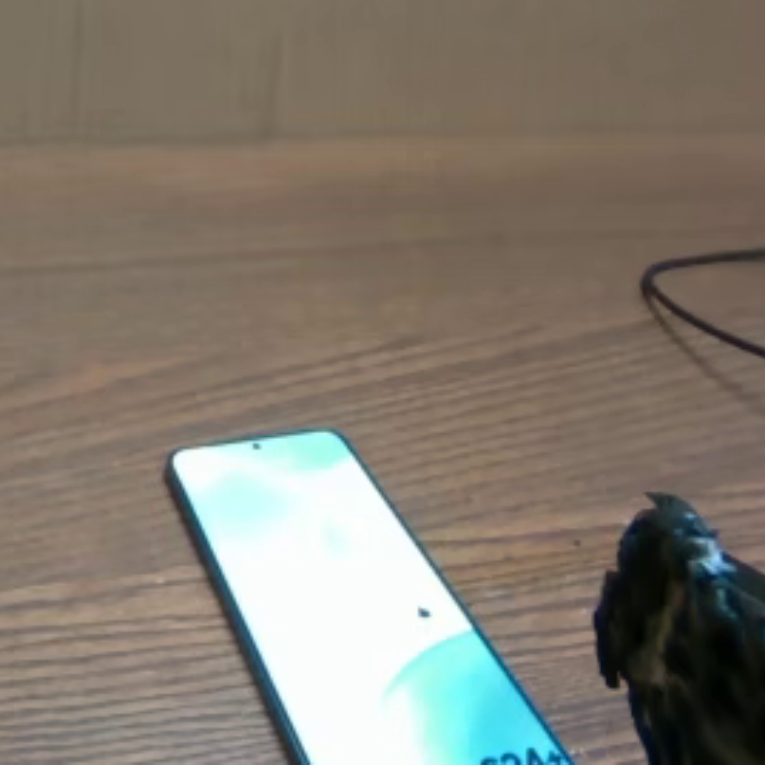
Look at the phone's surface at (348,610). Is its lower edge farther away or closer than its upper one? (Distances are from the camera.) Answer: closer
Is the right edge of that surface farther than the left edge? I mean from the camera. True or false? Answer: true
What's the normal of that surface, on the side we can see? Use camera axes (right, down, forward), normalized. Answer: (0.23, -0.79, -0.57)
